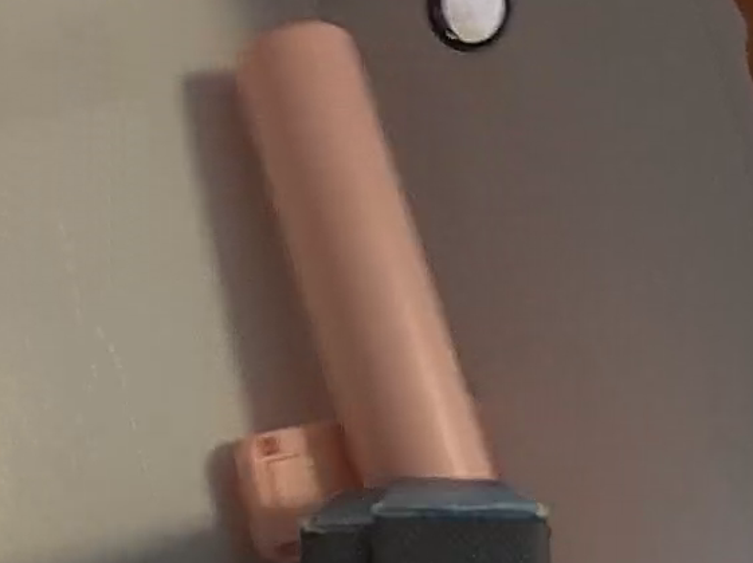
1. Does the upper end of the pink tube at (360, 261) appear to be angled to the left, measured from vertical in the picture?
Yes.
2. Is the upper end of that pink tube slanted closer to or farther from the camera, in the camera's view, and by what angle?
Farther by 5°.
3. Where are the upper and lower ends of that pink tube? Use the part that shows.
(285, 25) and (434, 498)
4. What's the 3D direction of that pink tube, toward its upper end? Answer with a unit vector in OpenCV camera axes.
x=-0.30, y=-0.95, z=0.05
